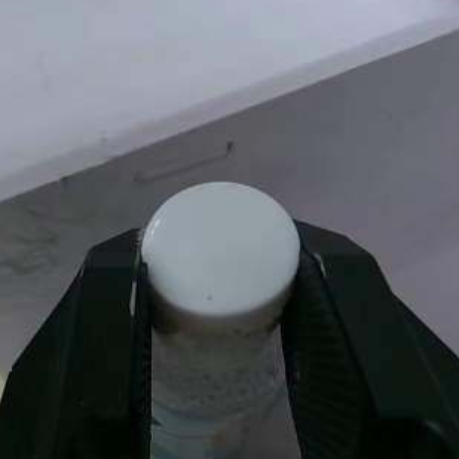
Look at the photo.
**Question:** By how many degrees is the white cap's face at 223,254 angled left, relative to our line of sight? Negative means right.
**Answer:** -2

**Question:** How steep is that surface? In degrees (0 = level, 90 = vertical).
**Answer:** 4°

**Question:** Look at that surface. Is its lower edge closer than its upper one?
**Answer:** yes

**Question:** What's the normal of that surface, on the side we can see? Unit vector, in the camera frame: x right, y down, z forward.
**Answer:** x=0.03, y=-0.58, z=-0.82

